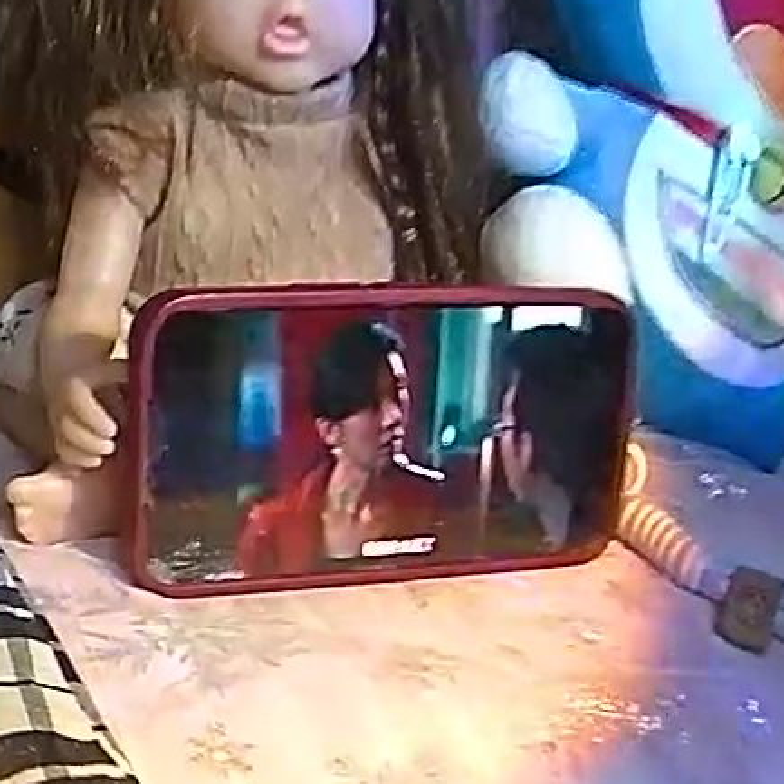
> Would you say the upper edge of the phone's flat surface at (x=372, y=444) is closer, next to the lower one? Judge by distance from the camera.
Yes.
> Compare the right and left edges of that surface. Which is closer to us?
The left edge.
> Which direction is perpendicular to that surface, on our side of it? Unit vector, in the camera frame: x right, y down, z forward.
x=0.48, y=0.22, z=-0.85
